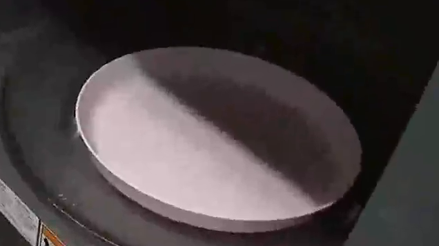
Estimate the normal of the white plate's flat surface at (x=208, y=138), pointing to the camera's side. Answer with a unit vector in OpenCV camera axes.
[0.22, -0.79, -0.57]
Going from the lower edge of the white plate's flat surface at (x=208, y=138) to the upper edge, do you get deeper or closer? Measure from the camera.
Deeper.
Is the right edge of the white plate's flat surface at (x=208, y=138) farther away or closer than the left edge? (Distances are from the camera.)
Farther away.
